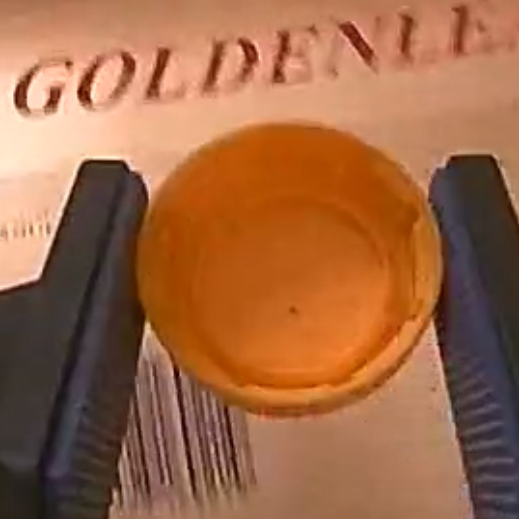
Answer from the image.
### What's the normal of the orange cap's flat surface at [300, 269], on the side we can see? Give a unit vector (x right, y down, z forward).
(-0.02, -0.11, -0.99)

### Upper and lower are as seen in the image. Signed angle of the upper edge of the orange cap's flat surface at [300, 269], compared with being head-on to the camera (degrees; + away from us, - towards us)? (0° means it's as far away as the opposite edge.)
6

